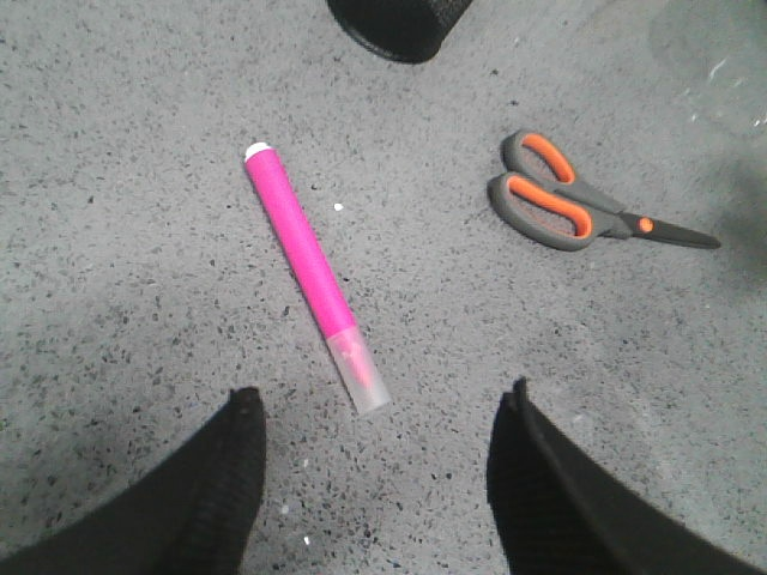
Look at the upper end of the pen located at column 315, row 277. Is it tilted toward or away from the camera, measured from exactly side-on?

Away

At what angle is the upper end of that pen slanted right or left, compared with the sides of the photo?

24° left

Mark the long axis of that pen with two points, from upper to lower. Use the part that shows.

column 255, row 143 and column 375, row 408

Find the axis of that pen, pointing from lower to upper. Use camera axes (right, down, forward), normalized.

(-0.43, -0.89, 0.17)

